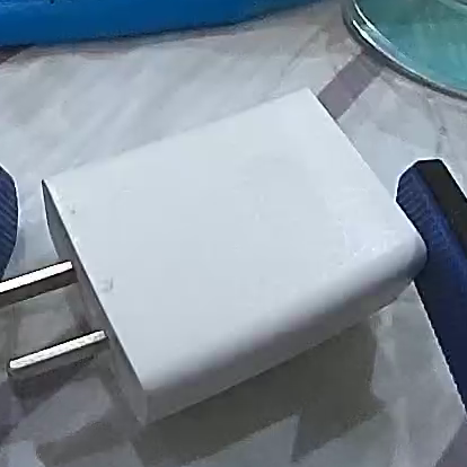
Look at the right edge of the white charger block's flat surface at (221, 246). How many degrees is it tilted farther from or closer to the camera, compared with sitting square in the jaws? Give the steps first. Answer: Normal (right, down, forward): [0.11, -0.40, -0.91]
Line between the fingertips: [1.00, -0.01, 0.06]
Result: 3° farther
